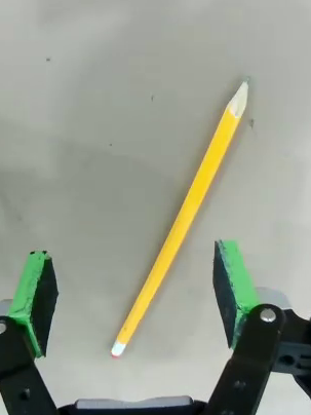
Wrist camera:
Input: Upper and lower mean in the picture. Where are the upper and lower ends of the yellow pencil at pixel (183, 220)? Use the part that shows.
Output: (247, 81) and (113, 356)
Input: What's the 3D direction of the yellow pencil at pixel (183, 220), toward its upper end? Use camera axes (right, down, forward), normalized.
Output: [0.35, -0.80, -0.48]
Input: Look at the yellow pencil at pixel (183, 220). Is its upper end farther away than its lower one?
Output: No.
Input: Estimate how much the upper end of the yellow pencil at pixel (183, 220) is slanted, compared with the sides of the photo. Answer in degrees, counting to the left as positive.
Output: -26
